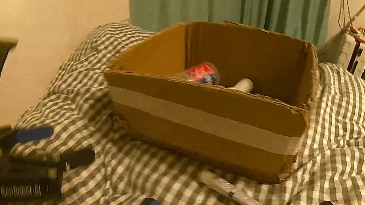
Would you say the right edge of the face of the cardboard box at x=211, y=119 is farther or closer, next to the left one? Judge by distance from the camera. Closer
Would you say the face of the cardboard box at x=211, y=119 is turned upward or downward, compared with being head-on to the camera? Down
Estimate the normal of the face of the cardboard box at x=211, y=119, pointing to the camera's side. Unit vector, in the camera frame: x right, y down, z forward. [-0.47, 0.56, -0.68]
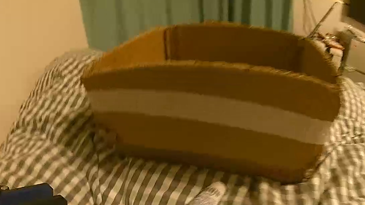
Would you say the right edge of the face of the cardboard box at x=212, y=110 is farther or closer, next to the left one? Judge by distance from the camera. Closer
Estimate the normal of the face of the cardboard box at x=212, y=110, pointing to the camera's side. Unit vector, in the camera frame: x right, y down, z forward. [-0.29, 0.51, -0.81]
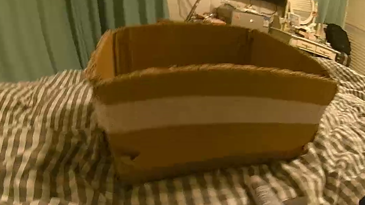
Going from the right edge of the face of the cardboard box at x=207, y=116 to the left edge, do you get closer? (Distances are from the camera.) Yes
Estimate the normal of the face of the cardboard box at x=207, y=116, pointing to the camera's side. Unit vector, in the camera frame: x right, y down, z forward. [0.27, 0.50, -0.82]
